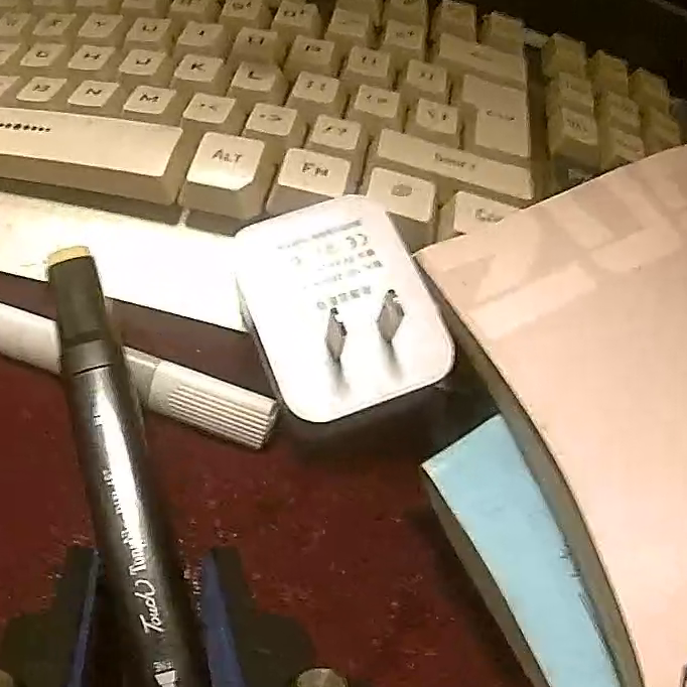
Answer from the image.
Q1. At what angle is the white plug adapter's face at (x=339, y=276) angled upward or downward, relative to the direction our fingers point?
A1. up by 31°

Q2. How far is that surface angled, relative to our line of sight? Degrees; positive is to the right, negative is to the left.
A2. 4

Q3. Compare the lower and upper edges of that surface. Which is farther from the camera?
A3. upper

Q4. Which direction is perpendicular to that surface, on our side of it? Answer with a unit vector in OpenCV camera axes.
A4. (0.08, -0.36, -0.93)

